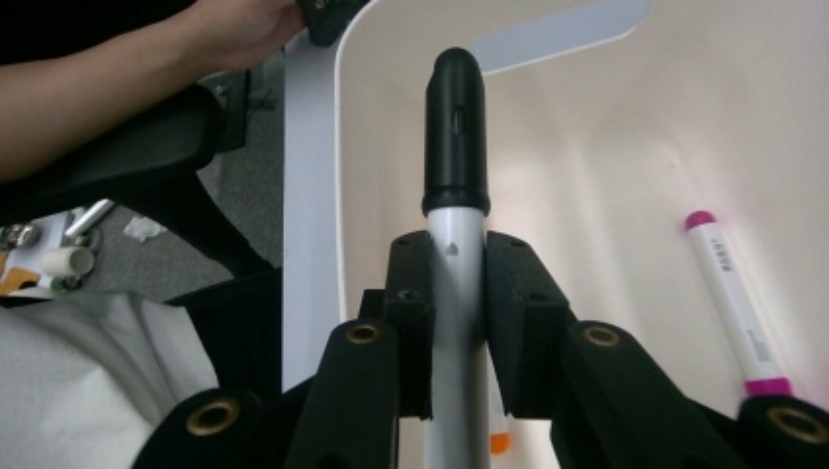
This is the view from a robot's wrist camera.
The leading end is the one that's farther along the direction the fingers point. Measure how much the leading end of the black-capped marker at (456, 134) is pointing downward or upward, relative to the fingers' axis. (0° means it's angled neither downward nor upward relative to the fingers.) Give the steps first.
Ends: upper (456, 47); lower (457, 214)
Axis, lower to upper (right, down, forward): x=0.02, y=-0.97, z=0.25
Fingers: x=0.00, y=-0.31, z=0.95
Result: Upward by 58°.
